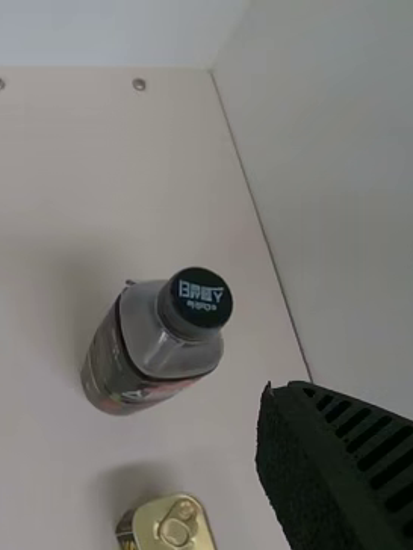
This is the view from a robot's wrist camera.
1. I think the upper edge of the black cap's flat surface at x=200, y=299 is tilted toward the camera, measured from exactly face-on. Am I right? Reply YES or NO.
NO
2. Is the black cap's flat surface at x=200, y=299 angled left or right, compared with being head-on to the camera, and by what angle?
26 deg right
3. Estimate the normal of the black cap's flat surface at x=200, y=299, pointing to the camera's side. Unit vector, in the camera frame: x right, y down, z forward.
[0.41, -0.44, -0.80]
